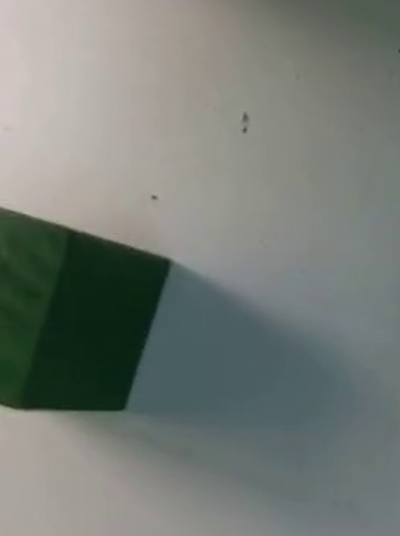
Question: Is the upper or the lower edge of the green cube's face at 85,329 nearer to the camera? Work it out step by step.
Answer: Normal (right, down, forward): [0.84, 0.26, -0.48]
Result: upper

